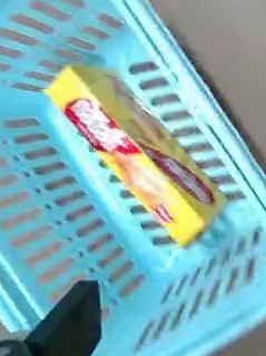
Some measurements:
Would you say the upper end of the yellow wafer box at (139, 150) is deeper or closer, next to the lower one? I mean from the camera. Deeper.
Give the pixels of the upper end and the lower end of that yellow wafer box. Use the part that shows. (67, 66) and (205, 228)
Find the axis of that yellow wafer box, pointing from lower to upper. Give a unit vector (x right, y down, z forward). [-0.63, -0.76, 0.15]
